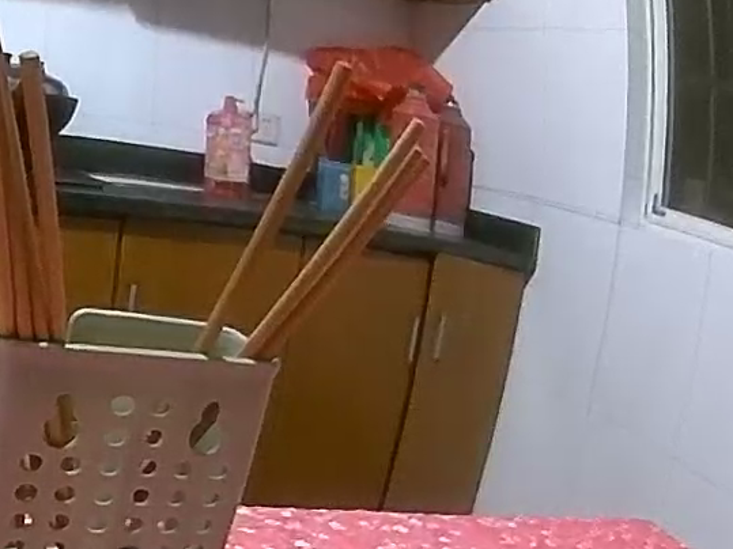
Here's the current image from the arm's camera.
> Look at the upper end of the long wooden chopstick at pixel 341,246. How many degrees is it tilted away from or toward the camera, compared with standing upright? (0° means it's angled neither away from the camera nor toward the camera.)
7° toward the camera
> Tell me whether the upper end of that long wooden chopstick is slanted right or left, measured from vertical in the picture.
right
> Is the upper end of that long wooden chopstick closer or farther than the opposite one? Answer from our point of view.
closer
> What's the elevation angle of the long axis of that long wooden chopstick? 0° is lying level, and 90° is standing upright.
60°
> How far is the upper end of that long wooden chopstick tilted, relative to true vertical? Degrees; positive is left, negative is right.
-29
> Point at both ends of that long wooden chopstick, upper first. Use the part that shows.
427,130 and 249,360
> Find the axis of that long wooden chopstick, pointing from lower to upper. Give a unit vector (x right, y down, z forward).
x=0.65, y=-0.74, z=-0.15
